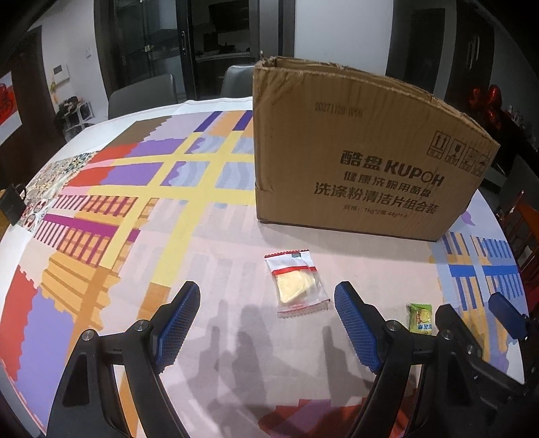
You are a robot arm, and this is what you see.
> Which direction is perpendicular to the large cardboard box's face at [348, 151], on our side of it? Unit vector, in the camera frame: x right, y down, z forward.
(-0.13, 0.75, -0.65)
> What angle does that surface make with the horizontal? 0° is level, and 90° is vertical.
89 degrees
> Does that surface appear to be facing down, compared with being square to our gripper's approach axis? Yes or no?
yes
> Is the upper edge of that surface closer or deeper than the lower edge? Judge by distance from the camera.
closer
